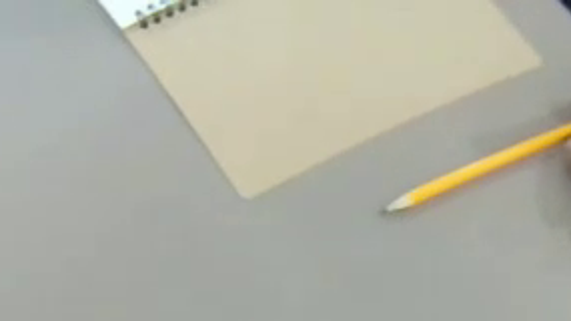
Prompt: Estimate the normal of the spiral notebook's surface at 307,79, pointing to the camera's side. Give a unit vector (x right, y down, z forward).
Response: (0.04, -0.49, -0.87)

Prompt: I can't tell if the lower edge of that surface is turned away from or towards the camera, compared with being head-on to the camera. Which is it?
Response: Towards.

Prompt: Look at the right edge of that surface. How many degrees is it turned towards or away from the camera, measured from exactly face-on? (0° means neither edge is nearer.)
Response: Away by 5°.

